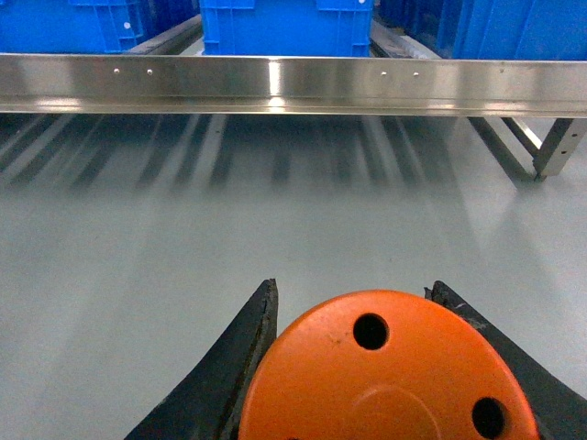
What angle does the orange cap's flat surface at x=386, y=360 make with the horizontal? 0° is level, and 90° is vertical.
20°
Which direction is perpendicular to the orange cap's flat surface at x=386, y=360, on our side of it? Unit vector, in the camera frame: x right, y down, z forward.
x=-0.08, y=-0.46, z=-0.88
